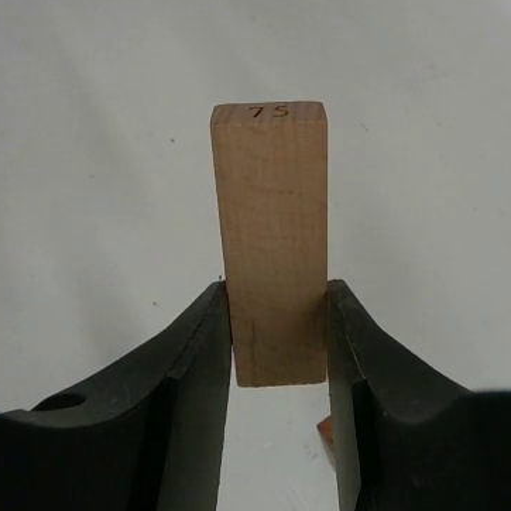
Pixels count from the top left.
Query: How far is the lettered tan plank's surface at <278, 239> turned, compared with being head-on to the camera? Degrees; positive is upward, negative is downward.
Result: -29
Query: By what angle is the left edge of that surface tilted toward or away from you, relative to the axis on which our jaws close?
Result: Toward me by 2°
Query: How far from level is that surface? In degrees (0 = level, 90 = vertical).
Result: 57°
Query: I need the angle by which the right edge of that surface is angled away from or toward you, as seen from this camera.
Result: 0°
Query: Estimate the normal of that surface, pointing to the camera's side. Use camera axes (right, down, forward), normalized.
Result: x=-0.03, y=0.51, z=-0.86
